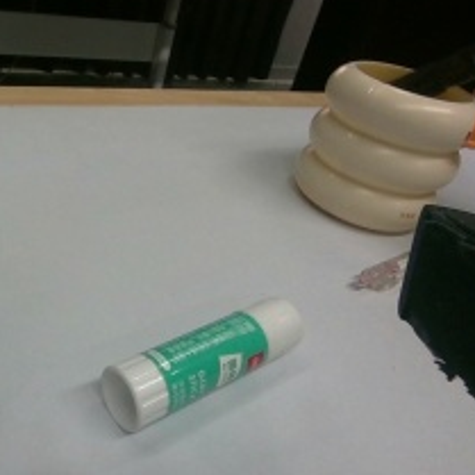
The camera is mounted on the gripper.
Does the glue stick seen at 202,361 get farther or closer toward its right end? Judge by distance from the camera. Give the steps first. Ends: right 298,314; left 107,407
Axis, left to right (right, down, forward): [0.68, -0.23, 0.70]
Result: farther
